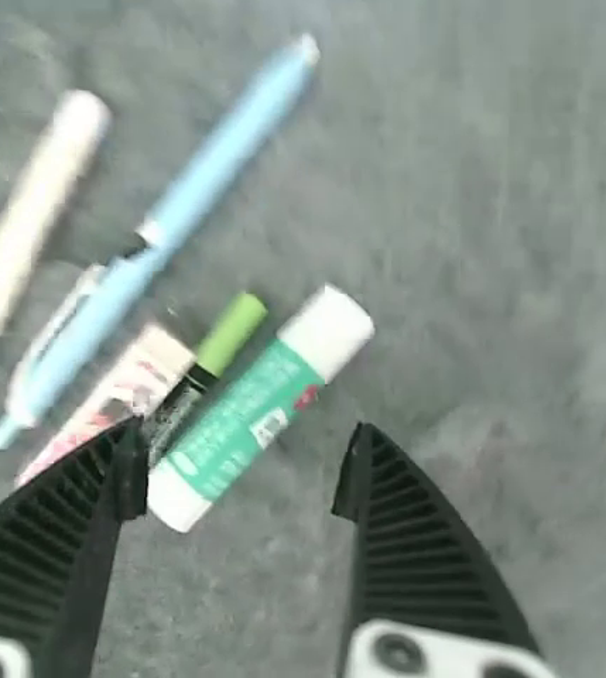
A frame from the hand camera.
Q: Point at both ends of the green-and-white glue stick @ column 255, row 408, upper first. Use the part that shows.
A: column 355, row 300 and column 156, row 516
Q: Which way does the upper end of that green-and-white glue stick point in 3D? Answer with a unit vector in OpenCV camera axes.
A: x=0.66, y=-0.73, z=0.17
